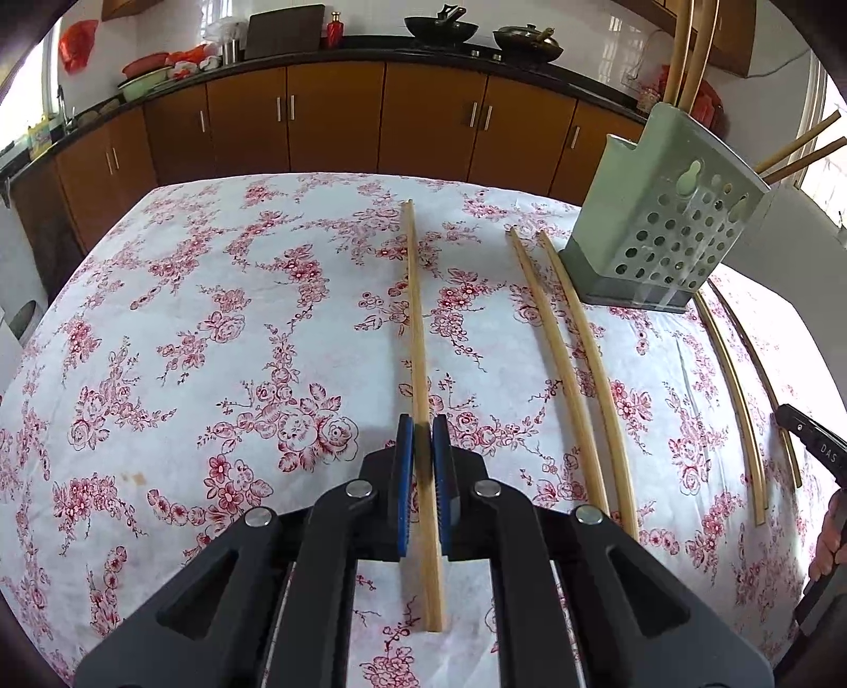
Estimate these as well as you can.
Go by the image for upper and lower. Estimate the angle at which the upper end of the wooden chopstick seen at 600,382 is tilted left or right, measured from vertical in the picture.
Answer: left by 16 deg
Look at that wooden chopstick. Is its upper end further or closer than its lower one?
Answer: further
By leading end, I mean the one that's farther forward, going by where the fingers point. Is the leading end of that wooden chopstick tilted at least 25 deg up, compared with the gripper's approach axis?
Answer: yes
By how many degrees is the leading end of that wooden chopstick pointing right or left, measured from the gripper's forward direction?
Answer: right by 3 deg
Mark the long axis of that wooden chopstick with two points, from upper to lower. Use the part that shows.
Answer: 543,230 and 631,539
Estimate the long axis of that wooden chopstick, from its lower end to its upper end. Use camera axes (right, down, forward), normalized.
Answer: (0.04, -0.78, 0.63)
